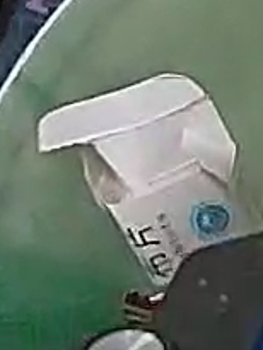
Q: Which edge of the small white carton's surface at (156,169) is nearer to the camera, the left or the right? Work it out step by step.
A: Normal (right, down, forward): (-0.19, 0.28, -0.94)
Result: right
